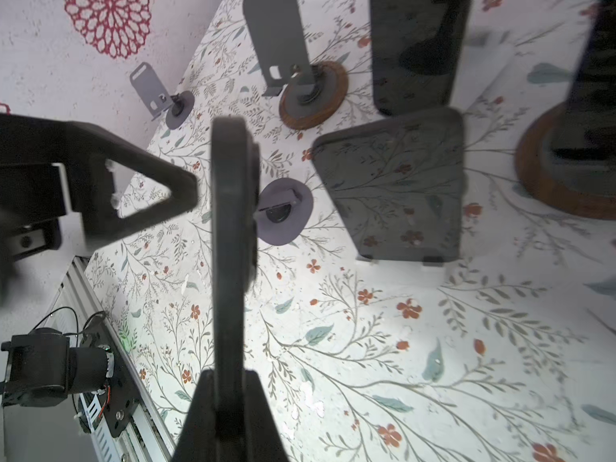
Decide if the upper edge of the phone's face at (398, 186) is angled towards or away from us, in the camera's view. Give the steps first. Normal (right, down, forward): [-0.16, 0.88, -0.45]
Result: towards us
